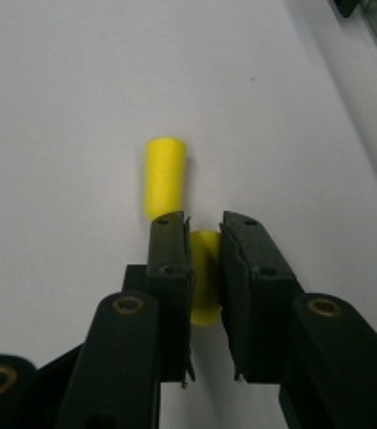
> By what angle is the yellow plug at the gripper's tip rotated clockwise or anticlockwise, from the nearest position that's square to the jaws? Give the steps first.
Ends: upper x=205, y=229; lower x=206, y=326
Axis, lower to upper (right, down, forward): [0.01, -0.96, 0.30]
Fingers: [-0.06, -0.31, 0.95]
Result: 2 degrees clockwise
